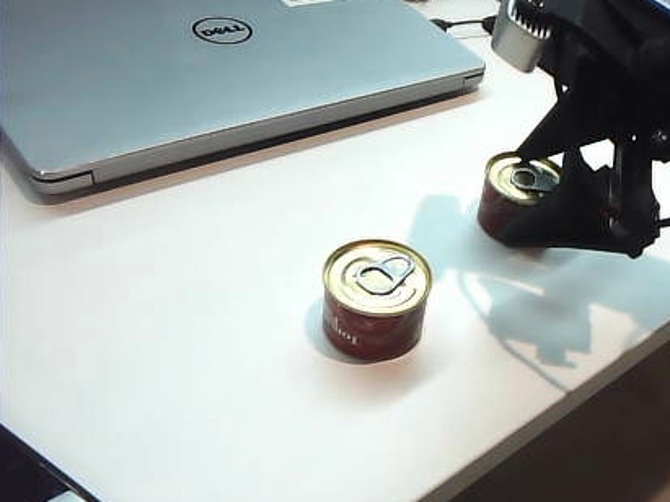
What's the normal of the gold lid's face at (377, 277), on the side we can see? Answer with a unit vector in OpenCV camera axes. (0.05, -0.71, -0.71)
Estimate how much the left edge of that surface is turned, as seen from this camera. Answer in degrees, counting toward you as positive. 7
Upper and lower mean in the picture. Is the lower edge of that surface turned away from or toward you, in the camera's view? toward me
